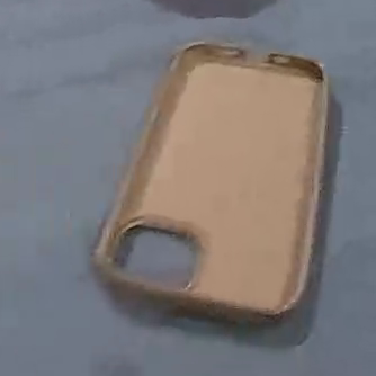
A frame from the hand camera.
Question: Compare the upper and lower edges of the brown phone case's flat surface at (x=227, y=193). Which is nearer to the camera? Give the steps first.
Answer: Normal (right, down, forward): [0.04, -0.66, -0.75]
Result: lower

